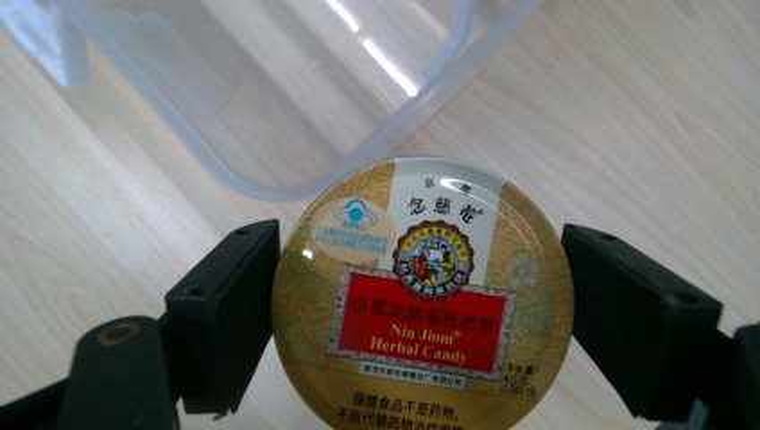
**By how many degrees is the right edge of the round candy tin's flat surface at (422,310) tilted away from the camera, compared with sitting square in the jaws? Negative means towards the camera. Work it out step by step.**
Normal (right, down, forward): (-0.02, 0.02, -1.00)
Line between the fingertips: (1.00, 0.01, 0.01)
Result: -2

